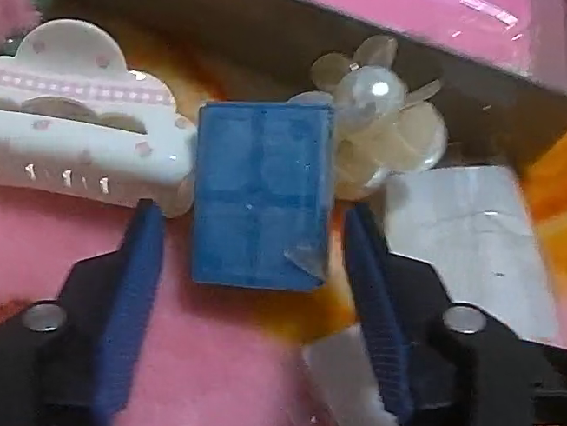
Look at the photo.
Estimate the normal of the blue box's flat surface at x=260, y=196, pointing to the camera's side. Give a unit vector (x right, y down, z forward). x=-0.11, y=0.07, z=-0.99
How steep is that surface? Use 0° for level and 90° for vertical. 32°
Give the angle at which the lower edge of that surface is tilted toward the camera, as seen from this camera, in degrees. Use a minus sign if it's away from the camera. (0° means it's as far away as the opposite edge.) -3
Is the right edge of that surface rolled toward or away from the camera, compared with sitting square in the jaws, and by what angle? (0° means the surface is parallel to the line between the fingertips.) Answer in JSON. {"direction": "toward", "degrees": 10}
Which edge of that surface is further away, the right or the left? Left
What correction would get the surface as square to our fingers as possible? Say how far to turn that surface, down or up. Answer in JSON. {"turn": "down", "degrees": 24}
